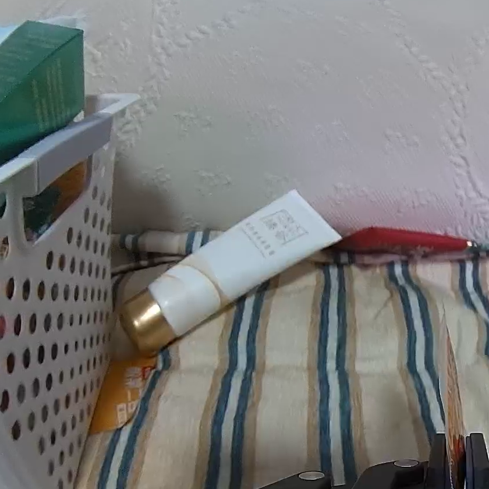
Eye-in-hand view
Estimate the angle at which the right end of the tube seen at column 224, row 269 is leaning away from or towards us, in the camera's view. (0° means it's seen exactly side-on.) 16° away
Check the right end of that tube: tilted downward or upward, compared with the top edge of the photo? up
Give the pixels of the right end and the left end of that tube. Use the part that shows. column 326, row 209 and column 128, row 337
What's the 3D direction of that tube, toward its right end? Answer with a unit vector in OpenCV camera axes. (0.82, -0.47, 0.32)
